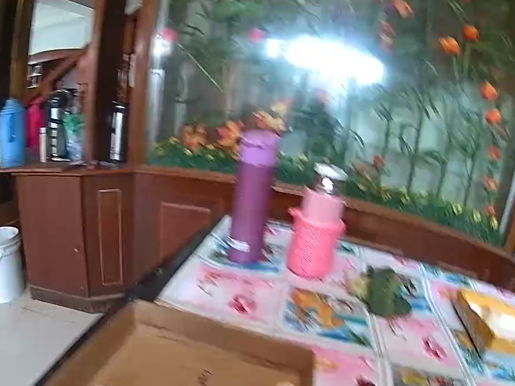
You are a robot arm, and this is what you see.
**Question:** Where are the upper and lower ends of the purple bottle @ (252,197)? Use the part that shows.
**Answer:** (261,130) and (242,264)

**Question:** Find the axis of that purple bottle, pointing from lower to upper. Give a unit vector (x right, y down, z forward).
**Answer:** x=0.14, y=-0.96, z=-0.22

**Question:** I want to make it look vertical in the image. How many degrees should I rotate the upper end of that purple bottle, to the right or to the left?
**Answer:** Turn it to the left by 8 degrees.

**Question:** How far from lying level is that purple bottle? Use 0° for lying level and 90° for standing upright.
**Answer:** 89 degrees.

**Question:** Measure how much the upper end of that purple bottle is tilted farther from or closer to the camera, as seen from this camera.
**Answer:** Closer to the camera by 14 degrees.

